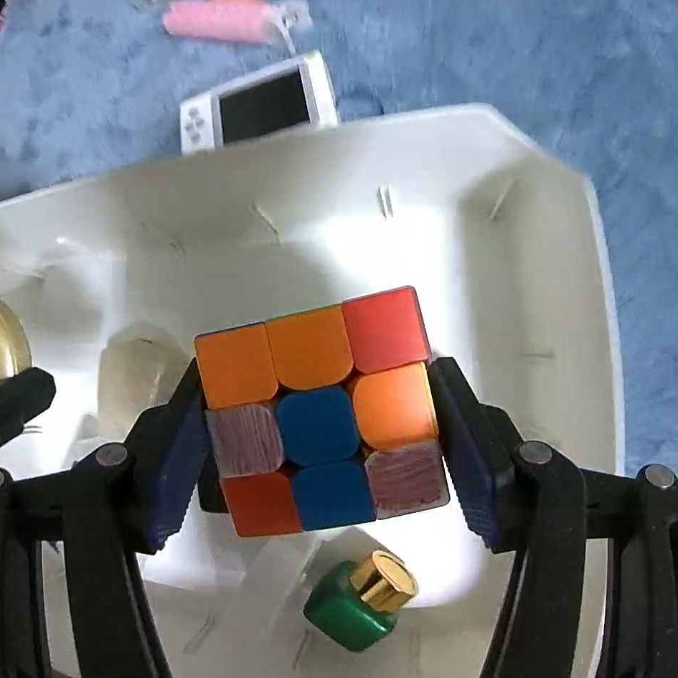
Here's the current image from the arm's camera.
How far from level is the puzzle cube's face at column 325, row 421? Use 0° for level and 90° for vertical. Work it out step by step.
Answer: Normal (right, down, forward): (-0.04, 0.01, -1.00)
Up: (-0.16, -0.02, -0.99)
Result: 7 deg
